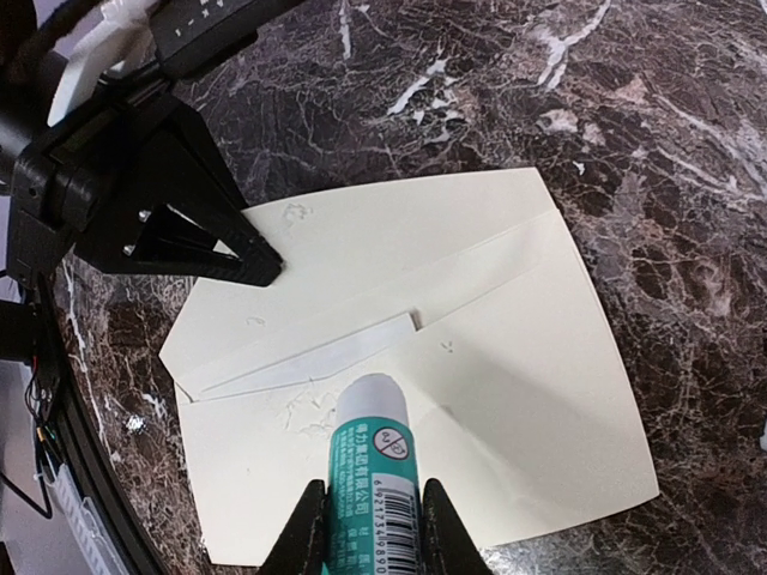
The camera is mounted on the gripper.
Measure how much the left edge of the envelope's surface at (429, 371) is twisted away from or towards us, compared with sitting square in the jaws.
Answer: 26° away from us
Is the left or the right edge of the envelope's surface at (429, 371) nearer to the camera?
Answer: the right edge
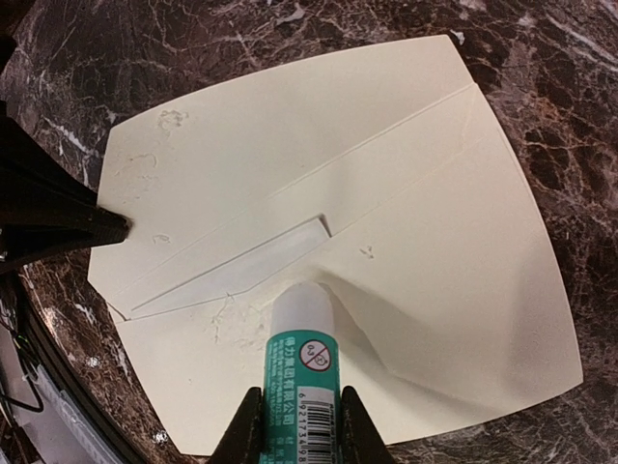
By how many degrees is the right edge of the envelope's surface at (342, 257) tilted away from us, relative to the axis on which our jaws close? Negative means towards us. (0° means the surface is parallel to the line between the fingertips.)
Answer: -24
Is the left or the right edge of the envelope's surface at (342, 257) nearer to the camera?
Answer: the right edge
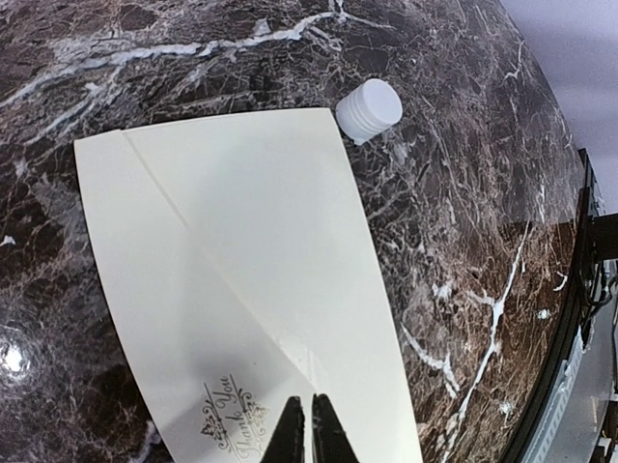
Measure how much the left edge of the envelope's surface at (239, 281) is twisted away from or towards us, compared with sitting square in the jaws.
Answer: 30° towards us
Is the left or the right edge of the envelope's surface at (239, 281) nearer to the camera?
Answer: the left edge
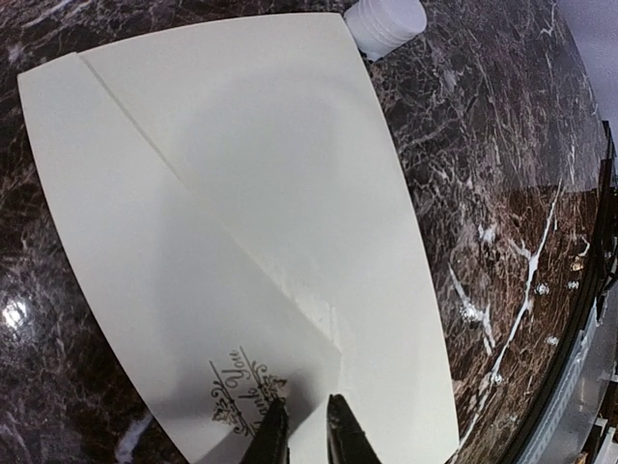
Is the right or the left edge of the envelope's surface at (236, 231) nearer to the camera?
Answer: the left edge
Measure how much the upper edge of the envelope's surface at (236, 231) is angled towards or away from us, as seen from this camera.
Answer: 1° away from us
